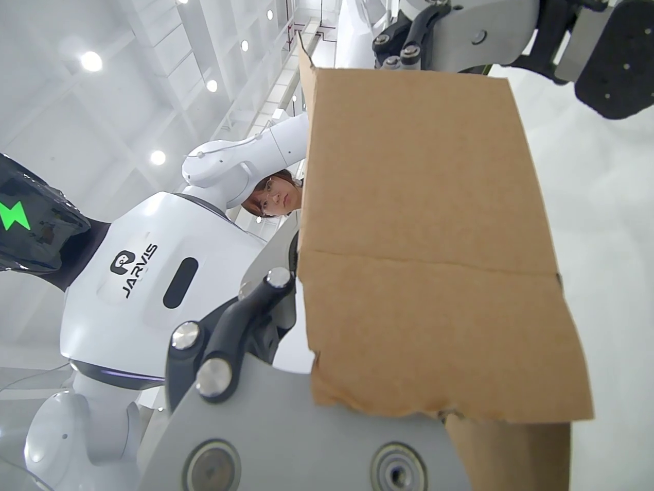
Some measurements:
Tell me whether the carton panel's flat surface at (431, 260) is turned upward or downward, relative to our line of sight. up
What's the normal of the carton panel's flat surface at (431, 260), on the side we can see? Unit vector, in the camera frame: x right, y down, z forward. (0.04, -0.29, -0.96)
